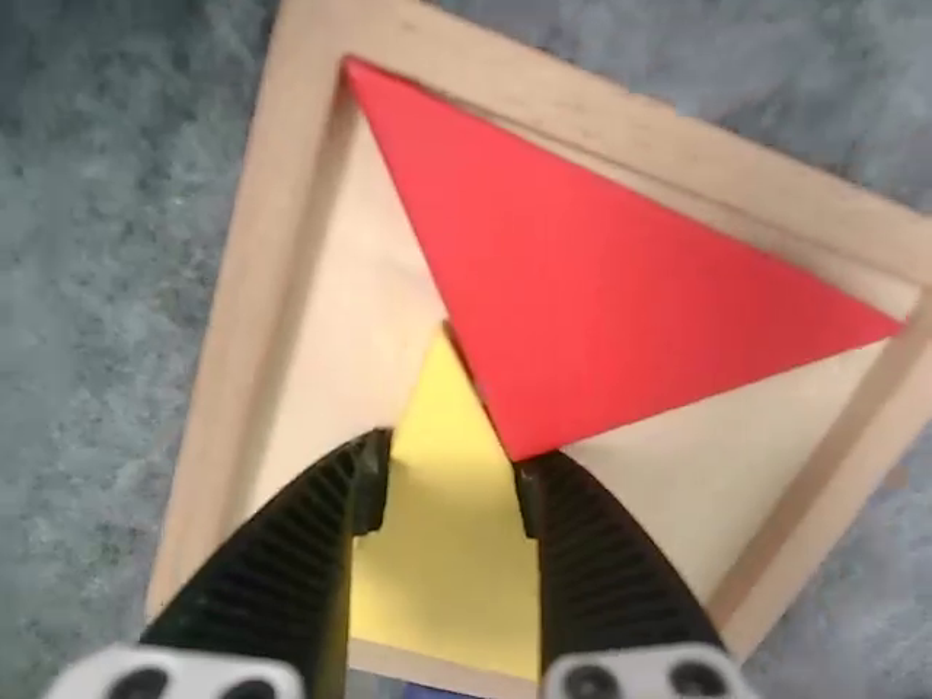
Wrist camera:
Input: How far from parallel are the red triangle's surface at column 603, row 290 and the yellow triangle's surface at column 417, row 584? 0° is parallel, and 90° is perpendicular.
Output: 5 degrees
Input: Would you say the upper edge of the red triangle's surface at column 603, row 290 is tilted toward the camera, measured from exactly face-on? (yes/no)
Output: yes
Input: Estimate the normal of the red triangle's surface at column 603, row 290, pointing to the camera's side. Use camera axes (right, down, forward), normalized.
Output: [0.03, 0.42, -0.91]
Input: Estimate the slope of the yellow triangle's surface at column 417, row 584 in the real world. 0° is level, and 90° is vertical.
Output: 4 degrees
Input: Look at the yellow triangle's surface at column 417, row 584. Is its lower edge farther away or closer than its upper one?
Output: farther away
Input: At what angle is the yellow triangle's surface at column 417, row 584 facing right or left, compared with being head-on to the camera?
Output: 0 degrees
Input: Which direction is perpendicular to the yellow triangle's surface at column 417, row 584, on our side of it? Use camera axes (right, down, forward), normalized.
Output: [0.06, 0.50, -0.86]
